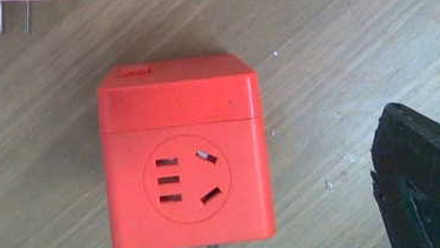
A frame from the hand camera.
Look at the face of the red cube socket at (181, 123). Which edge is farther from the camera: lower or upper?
The lower edge

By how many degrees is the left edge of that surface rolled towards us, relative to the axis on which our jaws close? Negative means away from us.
0

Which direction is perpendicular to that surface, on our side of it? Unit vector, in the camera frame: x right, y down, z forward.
[0.13, 0.24, -0.96]

